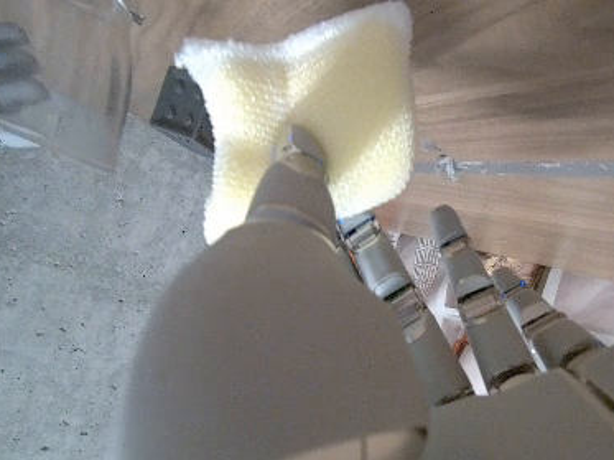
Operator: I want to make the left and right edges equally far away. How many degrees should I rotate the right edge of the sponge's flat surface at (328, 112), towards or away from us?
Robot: turn it away from us by 5°
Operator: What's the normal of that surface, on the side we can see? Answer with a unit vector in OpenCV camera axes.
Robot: (-0.13, 0.35, -0.93)
